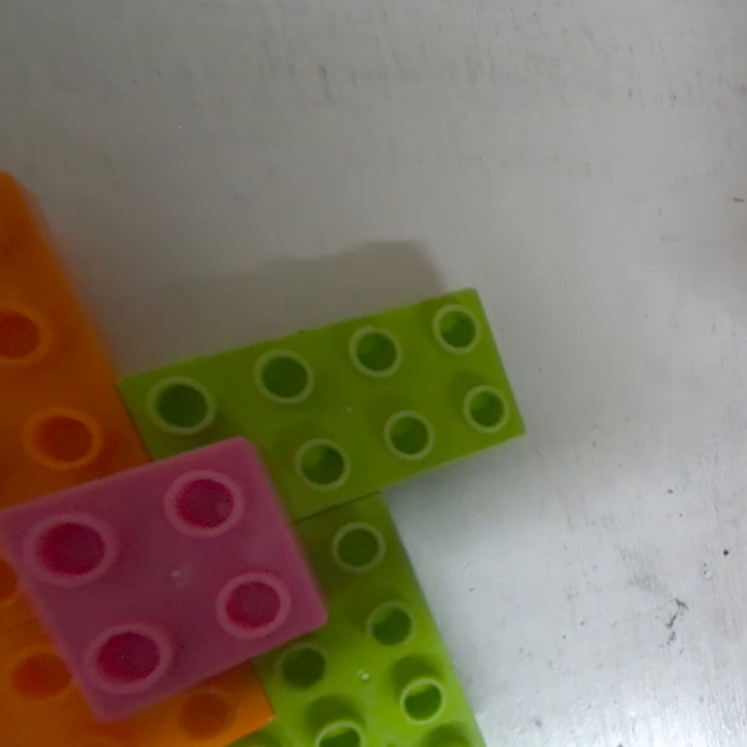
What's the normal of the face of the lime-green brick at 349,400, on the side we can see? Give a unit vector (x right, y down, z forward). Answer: (0.07, -0.13, -0.99)
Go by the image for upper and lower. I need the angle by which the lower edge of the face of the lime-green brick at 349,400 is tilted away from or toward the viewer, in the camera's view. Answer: toward by 5°
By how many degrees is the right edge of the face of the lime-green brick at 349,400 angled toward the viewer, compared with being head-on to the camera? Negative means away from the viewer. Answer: -2
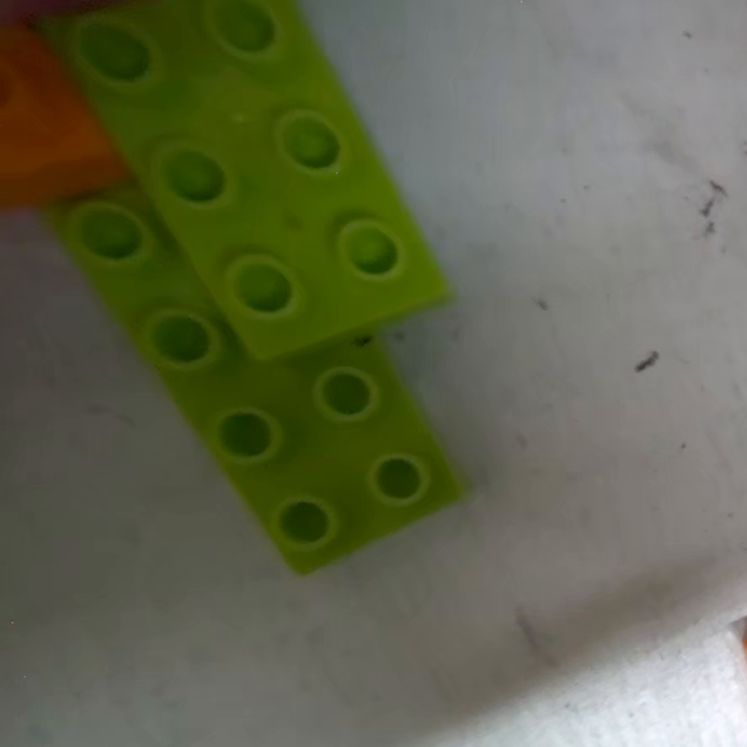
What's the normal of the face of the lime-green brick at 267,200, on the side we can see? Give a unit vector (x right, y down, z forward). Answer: (-0.21, -0.06, -0.97)
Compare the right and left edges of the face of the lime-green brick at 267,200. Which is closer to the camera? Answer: right
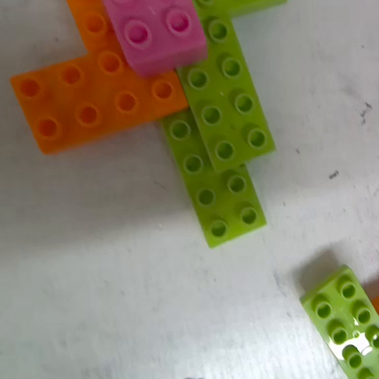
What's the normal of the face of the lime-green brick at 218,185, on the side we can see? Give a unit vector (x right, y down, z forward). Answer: (-0.08, 0.05, -1.00)
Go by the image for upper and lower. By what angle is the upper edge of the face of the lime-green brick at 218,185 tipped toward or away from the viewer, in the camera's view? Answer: toward by 2°
